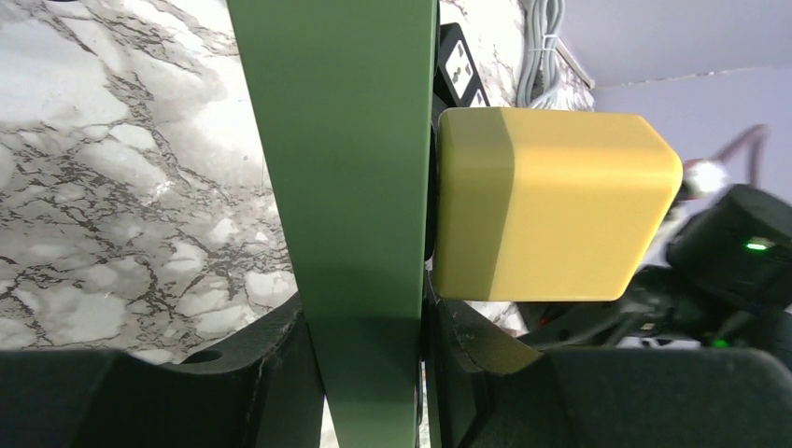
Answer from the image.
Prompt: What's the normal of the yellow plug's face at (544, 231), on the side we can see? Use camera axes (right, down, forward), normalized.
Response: x=-0.02, y=0.64, z=-0.77

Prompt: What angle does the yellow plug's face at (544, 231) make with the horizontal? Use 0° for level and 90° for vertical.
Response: 60°

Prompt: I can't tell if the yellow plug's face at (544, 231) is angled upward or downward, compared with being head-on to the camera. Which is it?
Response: Down

